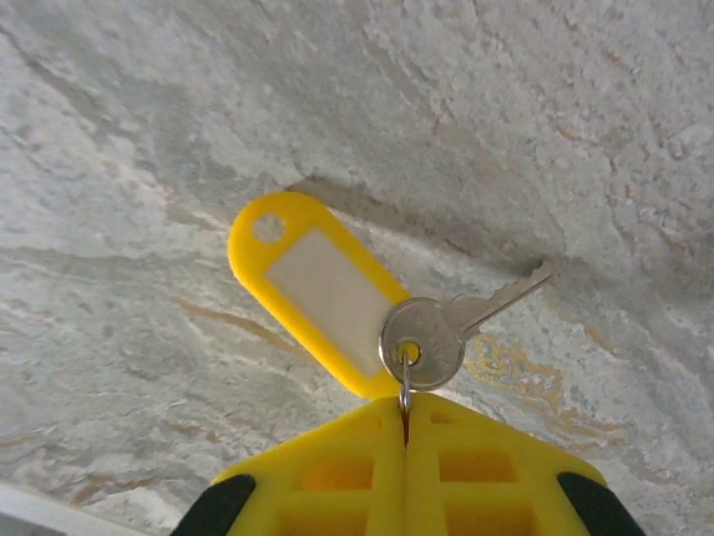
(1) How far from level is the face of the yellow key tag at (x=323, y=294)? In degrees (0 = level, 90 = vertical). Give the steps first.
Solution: Normal (right, down, forward): [0.07, 0.20, -0.98]
Up: [-0.01, 0.37, -0.93]
Result: 11 degrees
